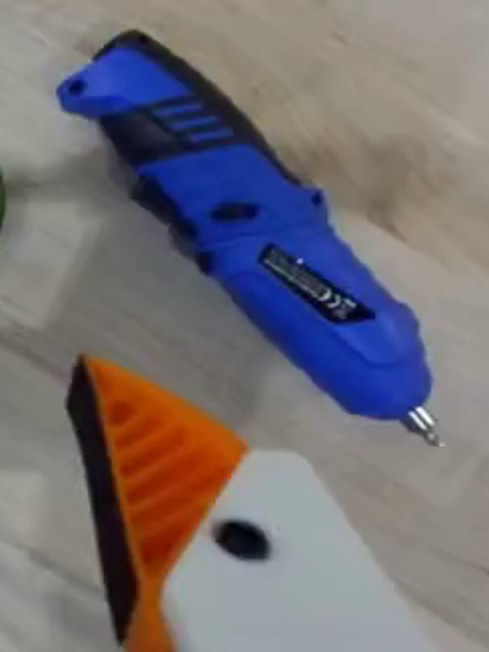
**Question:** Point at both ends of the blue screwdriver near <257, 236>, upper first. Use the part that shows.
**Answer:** <99, 49> and <435, 446>

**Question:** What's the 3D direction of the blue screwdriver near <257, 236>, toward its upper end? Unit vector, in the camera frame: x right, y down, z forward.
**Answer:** x=-0.58, y=-0.77, z=-0.25

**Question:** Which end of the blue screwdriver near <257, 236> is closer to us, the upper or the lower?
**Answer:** The upper end

